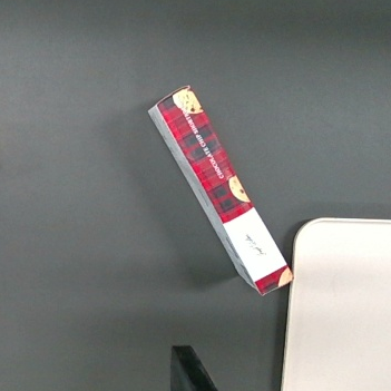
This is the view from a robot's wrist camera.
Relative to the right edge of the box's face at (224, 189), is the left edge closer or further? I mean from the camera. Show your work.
Normal (right, down, forward): (0.23, 0.07, -0.97)
Result: closer
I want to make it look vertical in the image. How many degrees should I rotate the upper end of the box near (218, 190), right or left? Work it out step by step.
Ends: upper (168, 96); lower (272, 290)
Result: turn it 28° right
